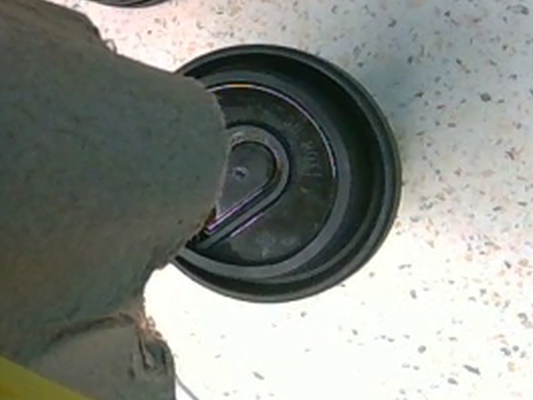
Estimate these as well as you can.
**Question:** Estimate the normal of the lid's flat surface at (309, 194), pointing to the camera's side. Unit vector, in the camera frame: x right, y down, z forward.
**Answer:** (-0.29, 0.05, -0.96)

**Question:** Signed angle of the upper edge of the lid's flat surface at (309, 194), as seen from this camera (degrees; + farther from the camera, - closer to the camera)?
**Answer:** -3

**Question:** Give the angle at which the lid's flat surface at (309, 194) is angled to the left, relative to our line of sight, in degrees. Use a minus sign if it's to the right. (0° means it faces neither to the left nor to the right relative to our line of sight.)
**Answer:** 14

